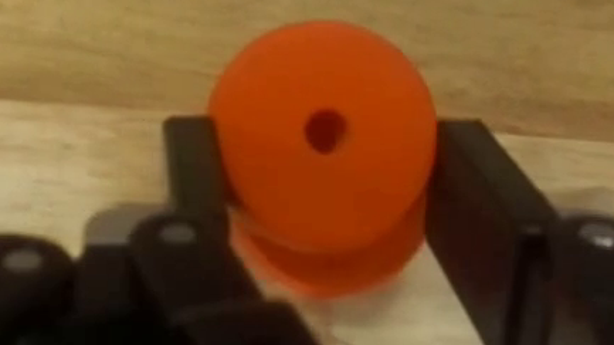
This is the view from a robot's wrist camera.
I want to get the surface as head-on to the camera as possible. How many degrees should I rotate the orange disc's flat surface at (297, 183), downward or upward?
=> Turn it downward by 3°
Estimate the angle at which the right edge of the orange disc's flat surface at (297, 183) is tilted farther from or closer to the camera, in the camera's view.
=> Farther from the camera by 5°
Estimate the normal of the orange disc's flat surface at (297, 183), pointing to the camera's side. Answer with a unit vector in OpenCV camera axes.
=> [0.10, -0.07, -0.99]
